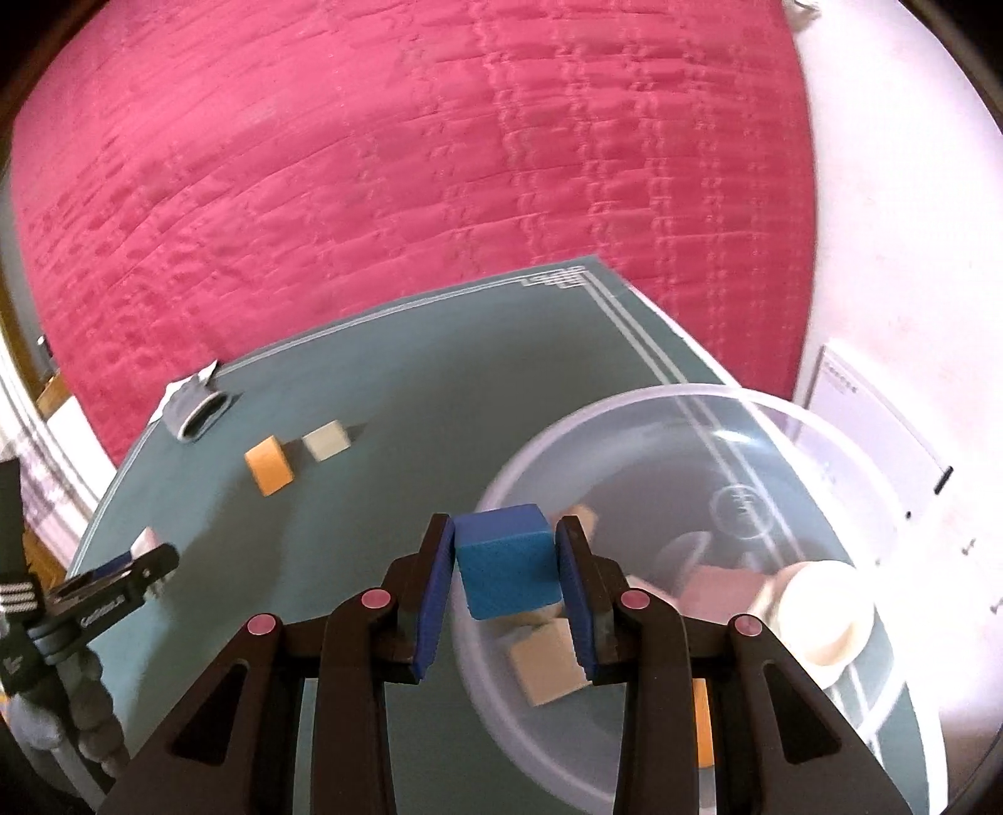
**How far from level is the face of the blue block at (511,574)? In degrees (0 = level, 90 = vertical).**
62°

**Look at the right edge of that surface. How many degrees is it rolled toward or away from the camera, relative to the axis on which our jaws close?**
away by 10°

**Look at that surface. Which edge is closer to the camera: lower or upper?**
upper

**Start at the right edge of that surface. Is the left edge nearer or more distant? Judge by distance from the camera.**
nearer

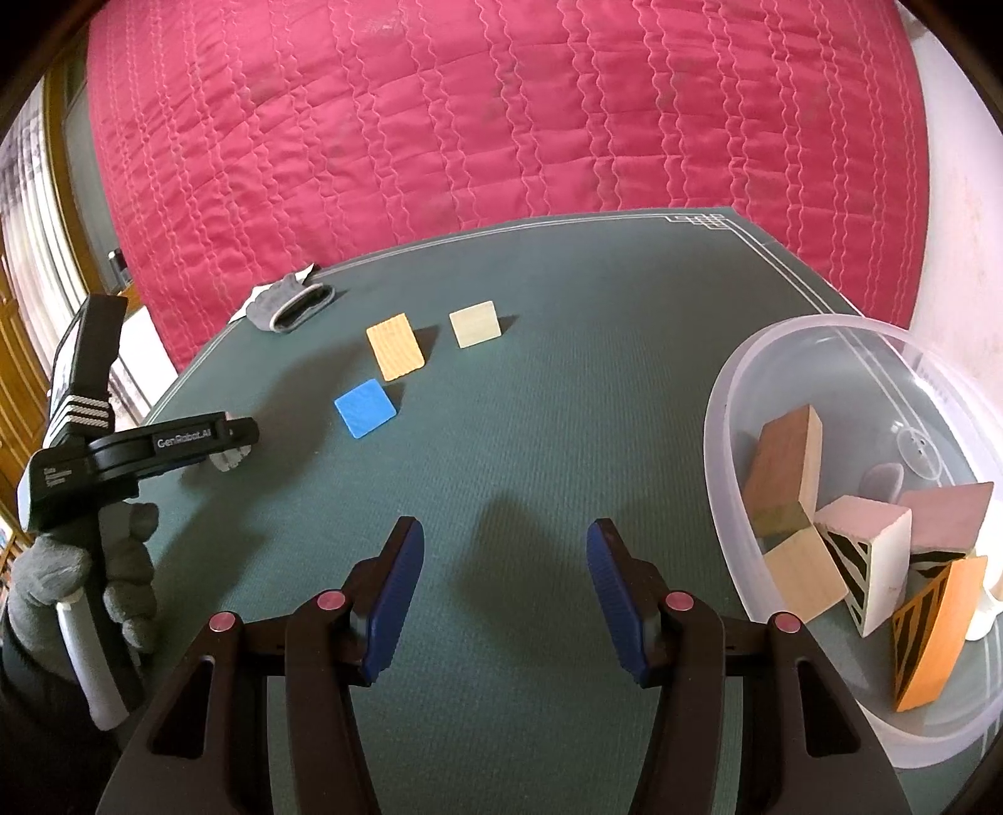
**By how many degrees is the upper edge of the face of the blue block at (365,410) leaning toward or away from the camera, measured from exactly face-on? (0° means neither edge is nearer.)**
away by 6°

